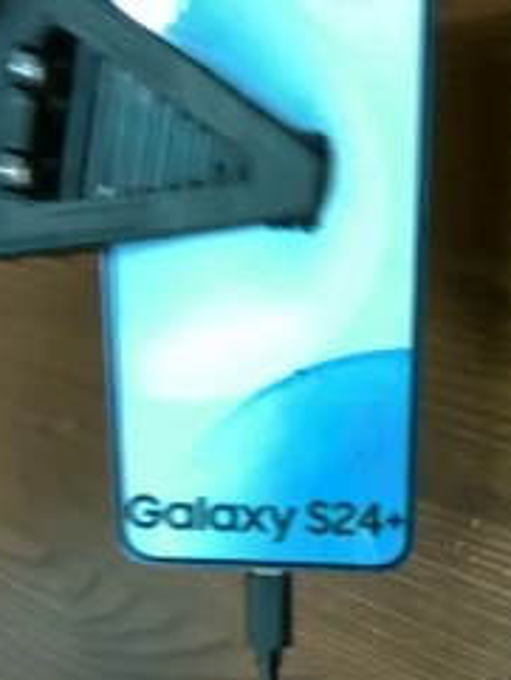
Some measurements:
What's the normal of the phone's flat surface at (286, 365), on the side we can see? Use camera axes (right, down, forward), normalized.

(-0.25, 0.10, -0.96)

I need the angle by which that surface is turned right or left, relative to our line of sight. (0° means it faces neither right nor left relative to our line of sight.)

Left by 13°.

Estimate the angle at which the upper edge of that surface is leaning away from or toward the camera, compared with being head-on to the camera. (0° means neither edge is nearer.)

Toward the camera by 7°.

